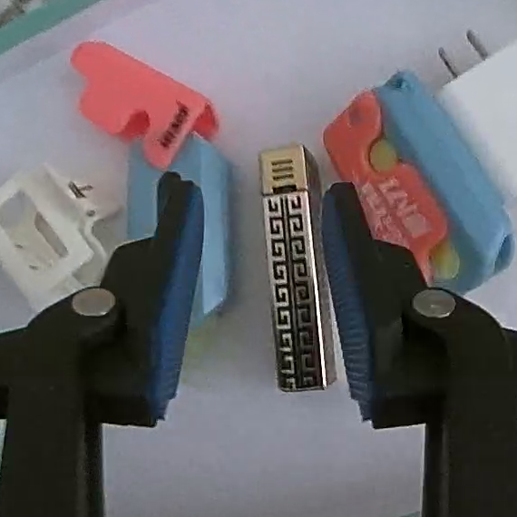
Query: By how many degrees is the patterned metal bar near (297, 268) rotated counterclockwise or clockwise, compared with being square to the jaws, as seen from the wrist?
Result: 7° CCW
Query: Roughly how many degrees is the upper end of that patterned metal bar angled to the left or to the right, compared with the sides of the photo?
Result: 6° left
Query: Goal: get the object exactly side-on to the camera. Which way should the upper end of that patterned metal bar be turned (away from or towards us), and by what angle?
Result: Turn it 5° towards us
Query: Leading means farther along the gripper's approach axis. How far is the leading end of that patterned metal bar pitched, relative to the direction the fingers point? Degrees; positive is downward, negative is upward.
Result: -47
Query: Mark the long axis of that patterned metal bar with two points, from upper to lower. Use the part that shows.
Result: (284, 144) and (310, 391)
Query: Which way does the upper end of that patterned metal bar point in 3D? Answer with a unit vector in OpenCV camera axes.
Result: (-0.09, -0.99, 0.11)
